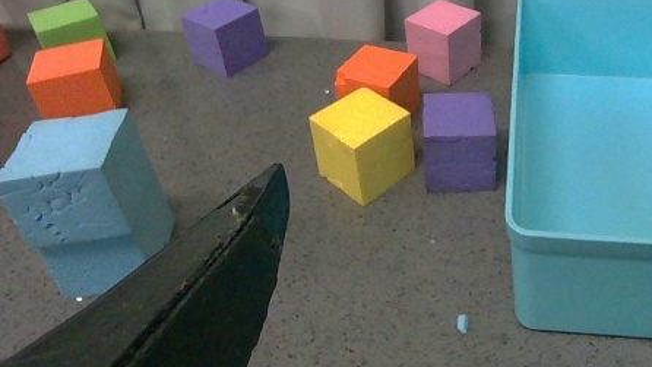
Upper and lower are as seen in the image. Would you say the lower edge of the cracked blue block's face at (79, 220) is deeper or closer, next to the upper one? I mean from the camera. deeper
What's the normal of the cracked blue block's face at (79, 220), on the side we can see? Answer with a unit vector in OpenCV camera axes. (0.03, 0.72, -0.70)
